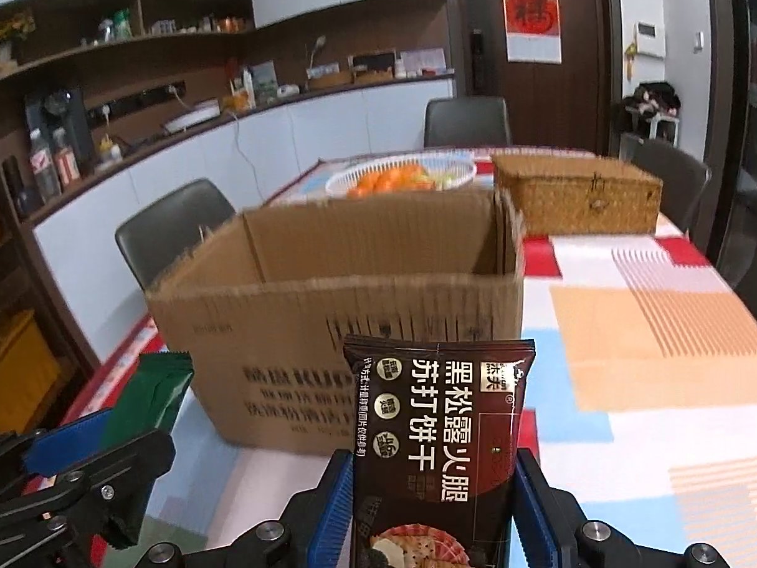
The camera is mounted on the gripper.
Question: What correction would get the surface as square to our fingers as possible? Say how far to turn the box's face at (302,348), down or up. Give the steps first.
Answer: Normal (right, down, forward): (-0.23, 0.53, -0.82)
Fingers: (0.13, -0.08, 0.99)
Result: Turn it 28° up.

